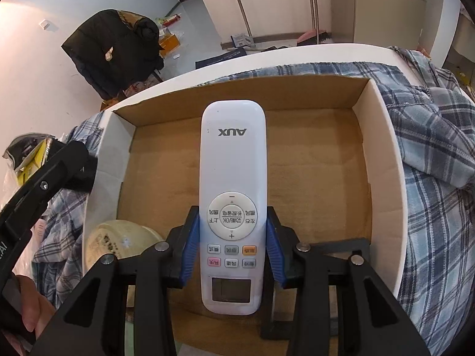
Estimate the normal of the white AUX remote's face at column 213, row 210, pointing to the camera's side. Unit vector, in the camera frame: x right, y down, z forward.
[-0.07, -0.06, -1.00]
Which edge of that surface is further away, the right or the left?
Left.
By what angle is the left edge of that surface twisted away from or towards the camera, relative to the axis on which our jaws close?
Away by 7 deg.
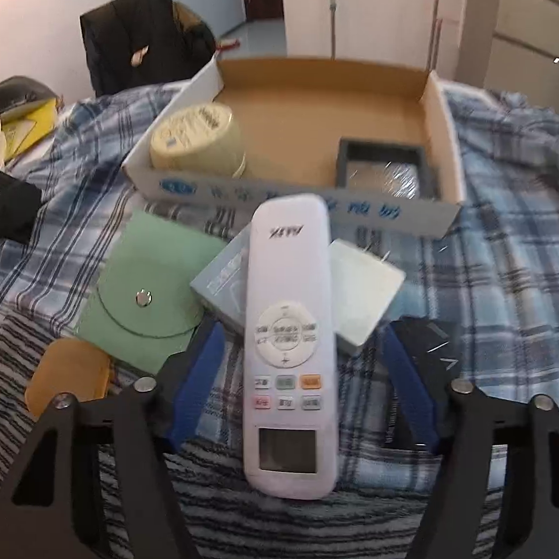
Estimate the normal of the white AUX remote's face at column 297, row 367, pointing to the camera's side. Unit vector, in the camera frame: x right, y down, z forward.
[-0.25, -0.34, -0.91]
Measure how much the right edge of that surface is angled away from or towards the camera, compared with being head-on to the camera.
Towards by 11 deg.
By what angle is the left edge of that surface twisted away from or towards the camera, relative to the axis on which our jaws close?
Away by 11 deg.
